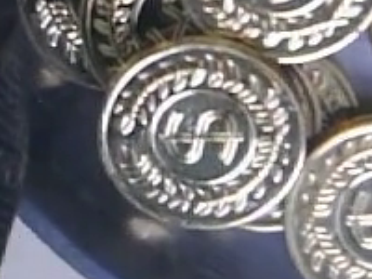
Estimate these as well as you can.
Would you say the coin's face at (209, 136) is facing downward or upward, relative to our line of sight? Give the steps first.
Normal (right, down, forward): (-0.08, 0.51, -0.86)
Result: down
